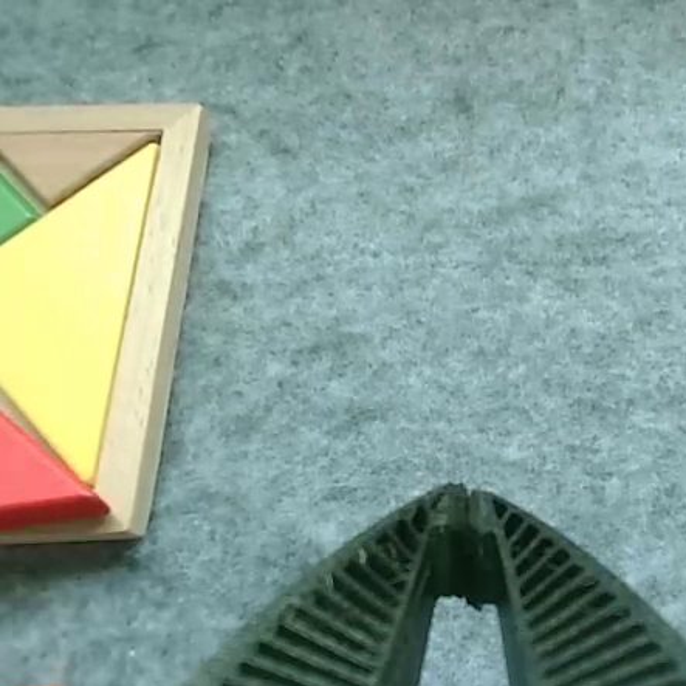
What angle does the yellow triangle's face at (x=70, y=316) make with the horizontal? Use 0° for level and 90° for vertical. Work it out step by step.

Normal (right, down, forward): (-0.17, -0.44, -0.88)
Up: (-0.19, -0.44, -0.88)
Result: 1 deg

